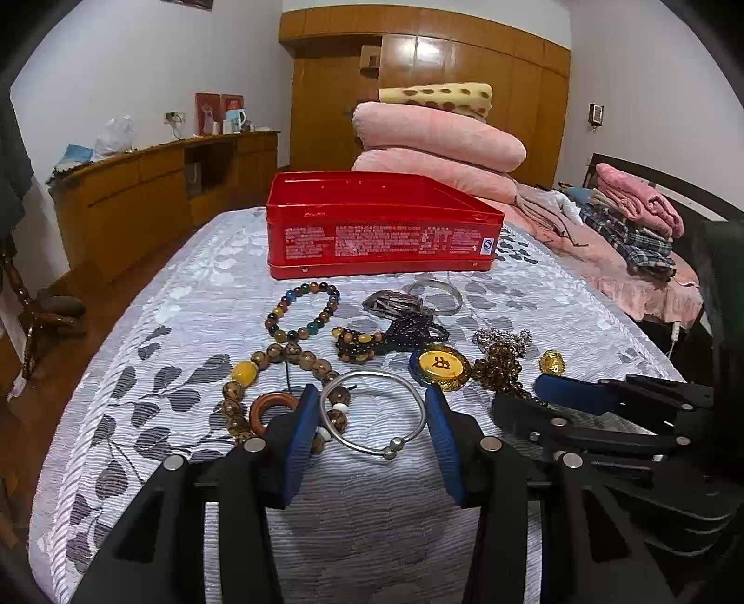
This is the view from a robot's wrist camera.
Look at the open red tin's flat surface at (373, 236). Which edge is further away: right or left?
right
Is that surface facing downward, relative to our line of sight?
yes
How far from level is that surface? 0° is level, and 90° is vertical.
89 deg
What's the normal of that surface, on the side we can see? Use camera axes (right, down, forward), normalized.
x=0.26, y=0.54, z=-0.80
